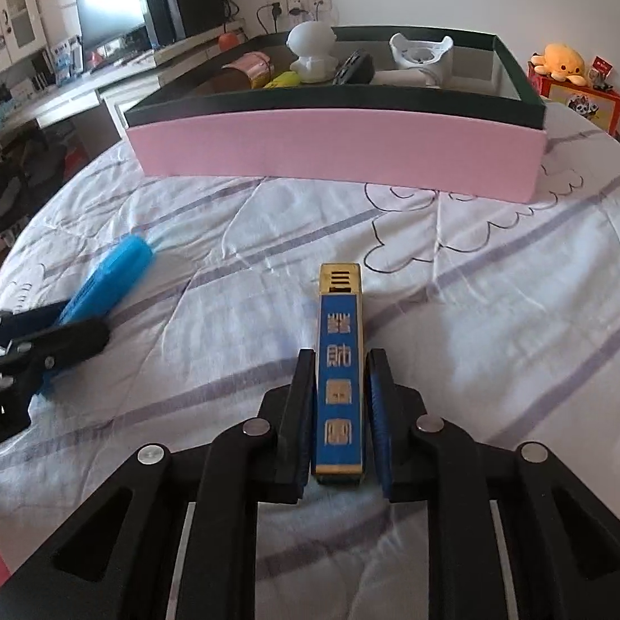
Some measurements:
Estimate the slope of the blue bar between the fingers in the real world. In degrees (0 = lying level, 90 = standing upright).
5 degrees
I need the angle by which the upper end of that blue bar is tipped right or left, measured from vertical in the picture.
0 degrees
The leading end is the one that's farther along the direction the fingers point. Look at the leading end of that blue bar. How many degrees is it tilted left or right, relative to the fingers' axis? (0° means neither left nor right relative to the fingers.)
0 degrees
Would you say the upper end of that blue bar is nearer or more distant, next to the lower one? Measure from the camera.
more distant
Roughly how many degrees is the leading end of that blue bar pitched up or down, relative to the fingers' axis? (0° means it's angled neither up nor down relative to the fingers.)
28 degrees up
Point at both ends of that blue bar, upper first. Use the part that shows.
x=341, y=263 and x=341, y=483
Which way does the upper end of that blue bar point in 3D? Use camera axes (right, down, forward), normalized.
(0.06, -0.76, 0.65)
